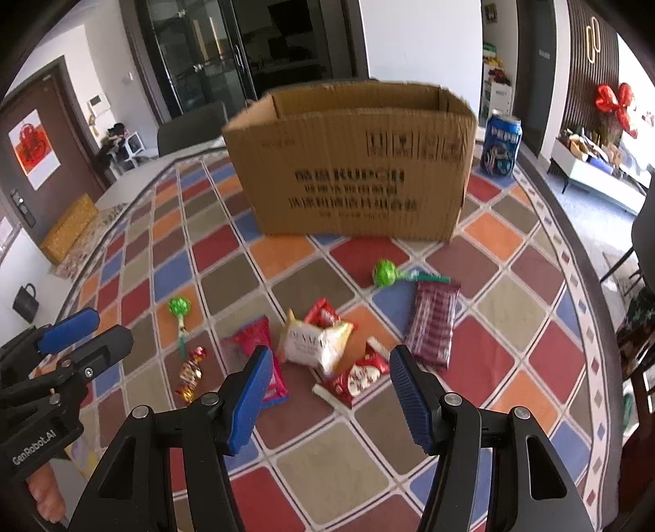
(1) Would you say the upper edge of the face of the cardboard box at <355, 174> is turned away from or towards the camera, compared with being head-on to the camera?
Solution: towards
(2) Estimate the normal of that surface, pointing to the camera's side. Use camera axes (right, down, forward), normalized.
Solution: x=-0.19, y=0.79, z=-0.58
